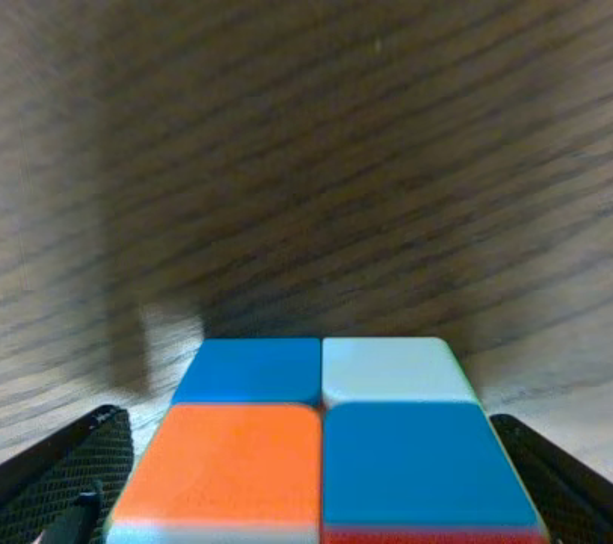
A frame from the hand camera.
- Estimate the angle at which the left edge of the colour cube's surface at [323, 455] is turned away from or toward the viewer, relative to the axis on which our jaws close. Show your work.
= Normal (right, down, forward): [-0.02, -0.95, -0.30]
Line between the fingertips: [1.00, 0.01, 0.00]
Result: 1 degree away.
